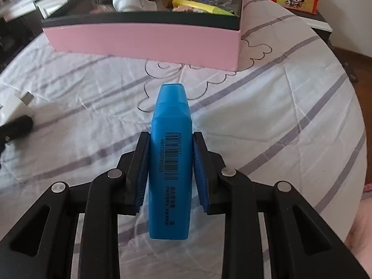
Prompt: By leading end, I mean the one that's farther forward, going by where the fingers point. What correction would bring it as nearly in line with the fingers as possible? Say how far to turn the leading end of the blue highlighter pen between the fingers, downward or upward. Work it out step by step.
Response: Ends: upper x=171, y=83; lower x=169, y=239
Axis, lower to upper (right, down, forward): (-0.02, -0.97, 0.23)
Fingers: (-0.08, -0.49, 0.87)
Result: Turn it downward by 47°

